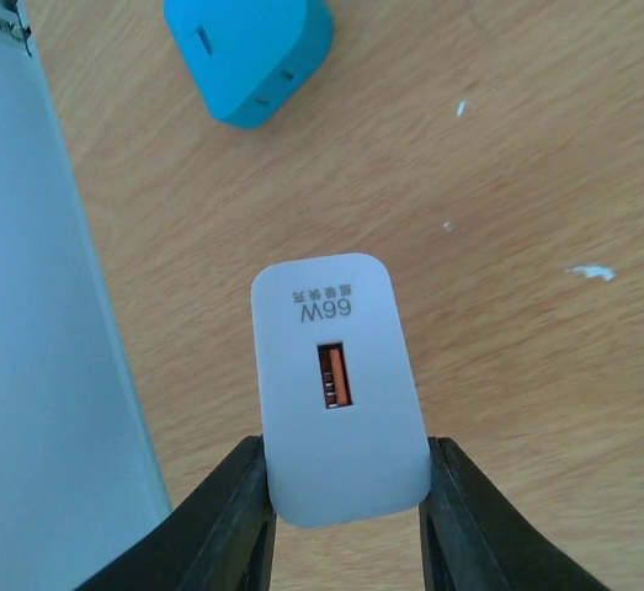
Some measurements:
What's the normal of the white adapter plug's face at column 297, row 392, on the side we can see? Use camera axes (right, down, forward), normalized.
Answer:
x=0.05, y=-0.36, z=-0.93
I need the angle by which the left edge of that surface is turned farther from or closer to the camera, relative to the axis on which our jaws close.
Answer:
6° closer
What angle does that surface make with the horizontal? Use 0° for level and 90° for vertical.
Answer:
44°
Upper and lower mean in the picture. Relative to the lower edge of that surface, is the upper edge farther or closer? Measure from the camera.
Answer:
farther
